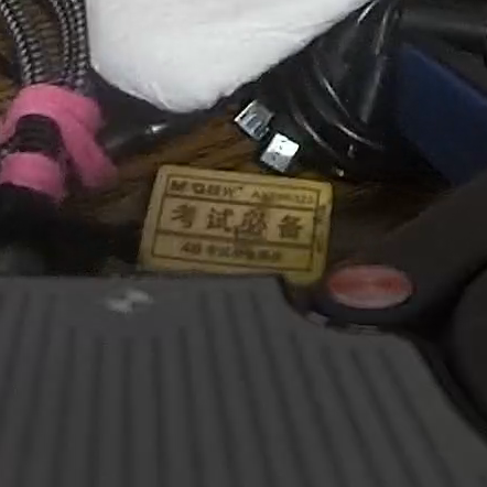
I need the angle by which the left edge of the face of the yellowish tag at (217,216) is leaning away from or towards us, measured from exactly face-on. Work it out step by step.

Normal (right, down, forward): [0.00, -0.38, -0.92]
Result: away by 2°

